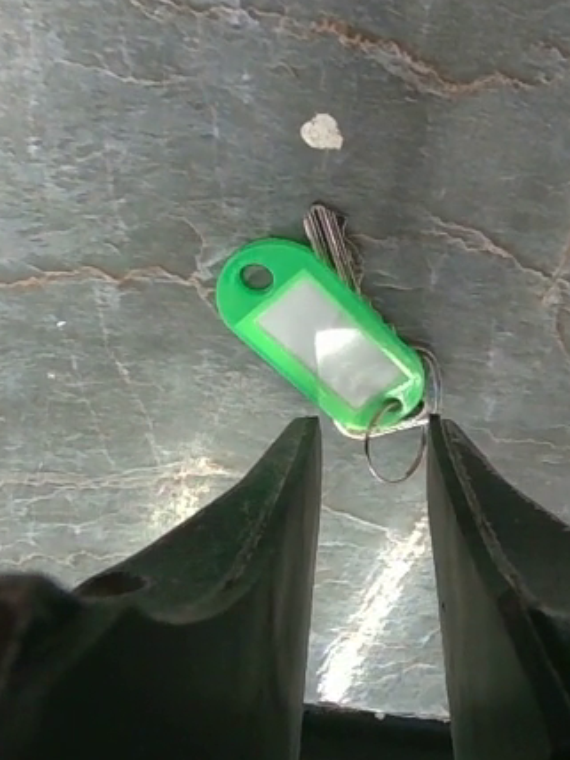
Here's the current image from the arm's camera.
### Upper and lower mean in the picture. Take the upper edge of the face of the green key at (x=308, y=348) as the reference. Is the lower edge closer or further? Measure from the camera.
further

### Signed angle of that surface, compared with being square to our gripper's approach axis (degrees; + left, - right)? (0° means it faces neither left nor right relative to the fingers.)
-4

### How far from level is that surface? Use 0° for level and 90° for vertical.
5 deg

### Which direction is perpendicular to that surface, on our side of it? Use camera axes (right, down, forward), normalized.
[-0.04, 0.55, -0.83]

